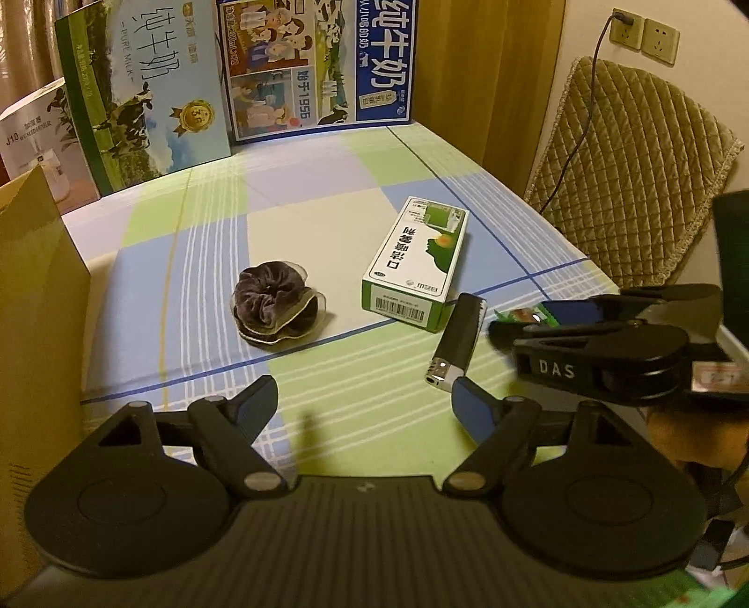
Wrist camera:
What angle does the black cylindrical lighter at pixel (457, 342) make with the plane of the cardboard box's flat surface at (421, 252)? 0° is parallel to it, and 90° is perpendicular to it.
1°
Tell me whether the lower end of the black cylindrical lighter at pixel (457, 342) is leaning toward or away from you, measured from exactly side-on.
toward me
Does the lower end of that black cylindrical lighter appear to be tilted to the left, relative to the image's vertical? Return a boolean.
true
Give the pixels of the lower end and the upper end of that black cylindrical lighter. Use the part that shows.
(438, 387) and (476, 296)
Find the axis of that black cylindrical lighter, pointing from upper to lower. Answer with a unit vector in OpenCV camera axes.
[-0.45, 0.65, -0.62]
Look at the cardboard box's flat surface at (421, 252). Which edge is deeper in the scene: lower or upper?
the upper edge
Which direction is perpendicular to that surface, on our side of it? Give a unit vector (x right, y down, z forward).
[0.05, -0.66, -0.75]
